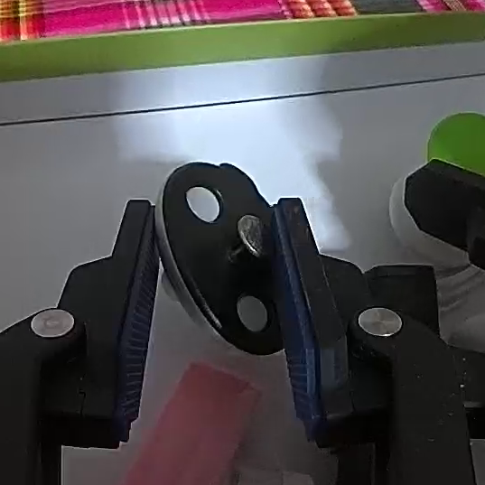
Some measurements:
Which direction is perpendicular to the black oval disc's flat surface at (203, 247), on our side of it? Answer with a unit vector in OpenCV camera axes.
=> [0.57, -0.42, -0.71]
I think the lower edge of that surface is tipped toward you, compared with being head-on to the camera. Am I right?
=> Yep.
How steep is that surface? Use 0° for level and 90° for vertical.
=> 27 degrees.
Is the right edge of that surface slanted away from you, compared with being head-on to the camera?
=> Yep.
